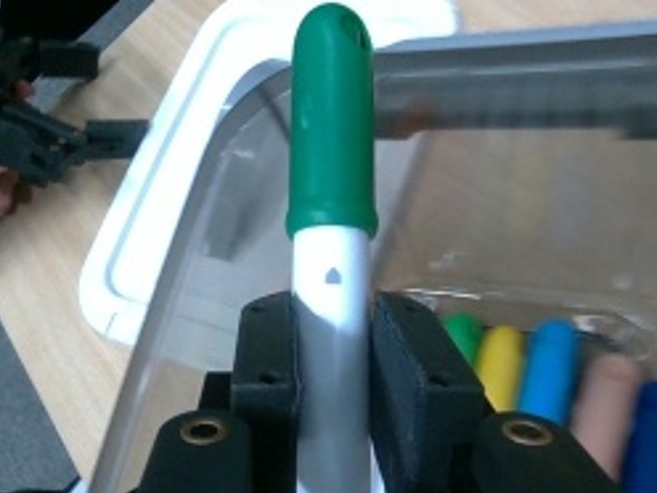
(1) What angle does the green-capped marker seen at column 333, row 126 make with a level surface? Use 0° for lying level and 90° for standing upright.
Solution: 10 deg
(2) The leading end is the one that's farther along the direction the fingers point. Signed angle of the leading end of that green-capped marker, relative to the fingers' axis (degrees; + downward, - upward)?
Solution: -63
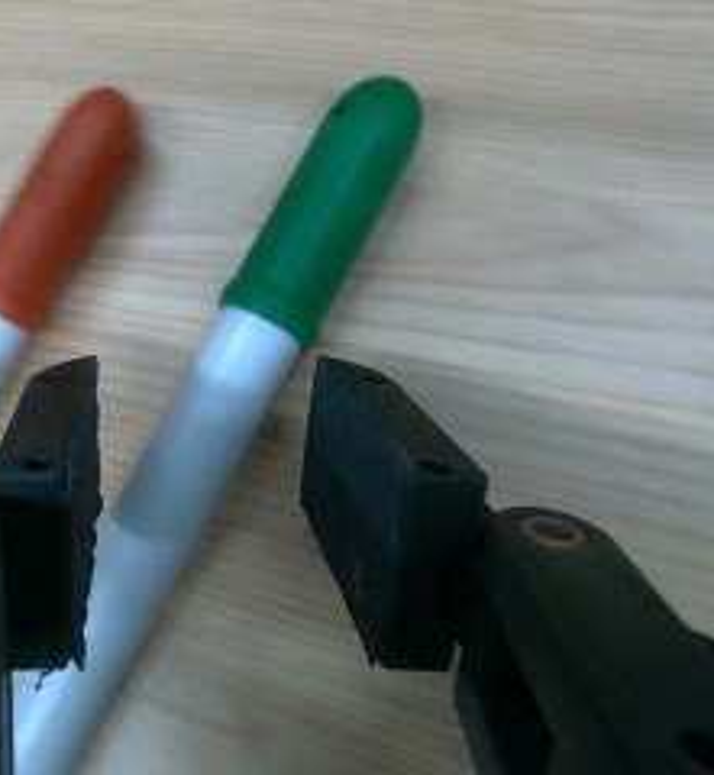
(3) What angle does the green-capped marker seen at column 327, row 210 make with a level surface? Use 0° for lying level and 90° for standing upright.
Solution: 1 deg
